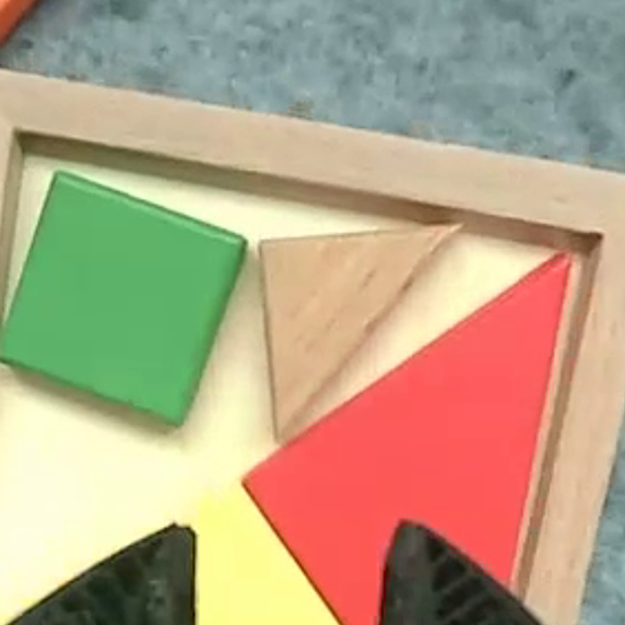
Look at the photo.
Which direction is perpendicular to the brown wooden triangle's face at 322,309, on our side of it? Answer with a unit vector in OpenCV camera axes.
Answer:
(-0.13, 0.06, -0.99)
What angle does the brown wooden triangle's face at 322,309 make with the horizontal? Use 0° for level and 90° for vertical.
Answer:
5 deg
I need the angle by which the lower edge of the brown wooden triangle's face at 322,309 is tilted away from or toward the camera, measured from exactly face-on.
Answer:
away from the camera by 3 deg
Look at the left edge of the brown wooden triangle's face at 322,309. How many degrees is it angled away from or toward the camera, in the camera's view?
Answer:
away from the camera by 7 deg
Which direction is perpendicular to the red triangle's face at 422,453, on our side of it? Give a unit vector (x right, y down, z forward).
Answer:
(-0.06, 0.05, -1.00)
